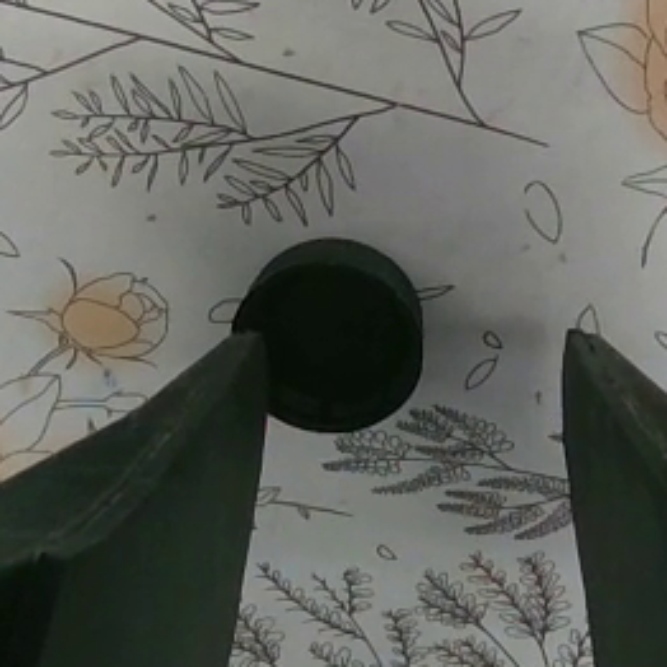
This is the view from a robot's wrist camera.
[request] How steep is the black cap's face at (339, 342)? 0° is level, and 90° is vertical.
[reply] 12 degrees
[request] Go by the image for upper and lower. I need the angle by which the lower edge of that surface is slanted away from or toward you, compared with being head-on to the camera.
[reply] away from me by 18 degrees
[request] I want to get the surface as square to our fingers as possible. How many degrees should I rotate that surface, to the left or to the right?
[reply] turn it to the right by 5 degrees
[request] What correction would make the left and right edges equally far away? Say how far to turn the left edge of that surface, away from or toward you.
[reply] turn it toward me by 10 degrees
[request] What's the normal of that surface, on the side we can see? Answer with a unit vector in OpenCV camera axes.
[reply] (-0.17, 0.30, -0.94)
